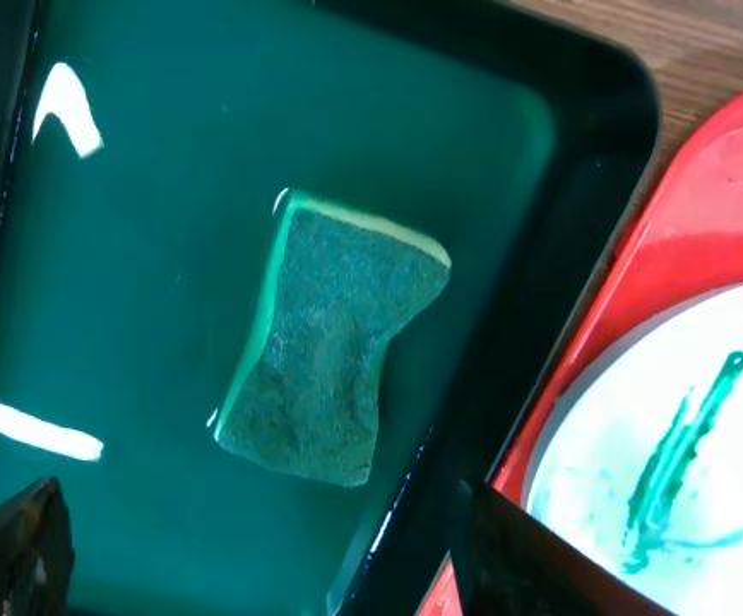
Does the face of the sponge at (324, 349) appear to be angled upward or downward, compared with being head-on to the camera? downward
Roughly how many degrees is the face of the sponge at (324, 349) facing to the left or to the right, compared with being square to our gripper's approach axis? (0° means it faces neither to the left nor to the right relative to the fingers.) to the left by 1°
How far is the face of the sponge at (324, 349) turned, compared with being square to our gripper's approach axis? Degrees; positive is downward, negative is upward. -8
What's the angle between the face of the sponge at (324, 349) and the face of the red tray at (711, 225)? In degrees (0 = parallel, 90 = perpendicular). 1°
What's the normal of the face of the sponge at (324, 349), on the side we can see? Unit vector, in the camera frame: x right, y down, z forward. [0.17, 0.31, -0.94]
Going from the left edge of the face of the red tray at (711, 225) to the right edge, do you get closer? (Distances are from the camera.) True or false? false
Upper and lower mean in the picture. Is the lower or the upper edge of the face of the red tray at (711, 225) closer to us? the upper edge
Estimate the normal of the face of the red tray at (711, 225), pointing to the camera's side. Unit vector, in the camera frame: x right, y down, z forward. [0.20, 0.30, -0.93]
